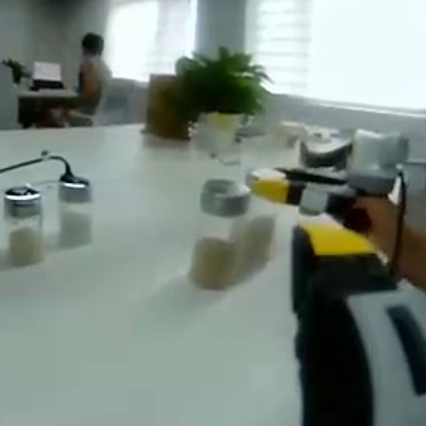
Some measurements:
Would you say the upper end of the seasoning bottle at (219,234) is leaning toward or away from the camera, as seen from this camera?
toward the camera
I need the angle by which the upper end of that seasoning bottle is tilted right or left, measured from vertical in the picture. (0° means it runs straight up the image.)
9° right
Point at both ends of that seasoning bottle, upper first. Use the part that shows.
(227,179) and (209,288)
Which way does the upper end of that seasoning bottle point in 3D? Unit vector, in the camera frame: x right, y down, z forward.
(0.11, -0.91, -0.40)
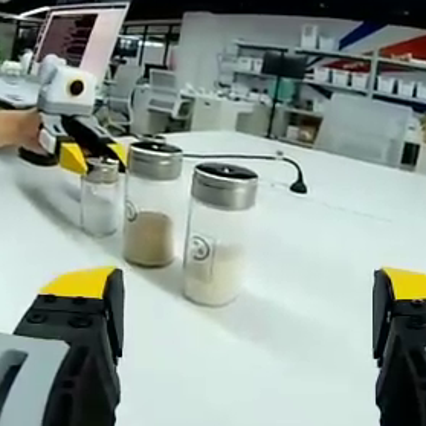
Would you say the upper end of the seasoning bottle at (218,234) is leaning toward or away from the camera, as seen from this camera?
toward the camera
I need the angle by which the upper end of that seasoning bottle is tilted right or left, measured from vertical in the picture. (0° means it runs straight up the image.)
9° right
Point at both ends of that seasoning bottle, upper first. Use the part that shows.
(229,164) and (207,304)
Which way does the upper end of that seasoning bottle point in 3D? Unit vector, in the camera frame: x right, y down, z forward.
(0.15, -0.92, -0.36)
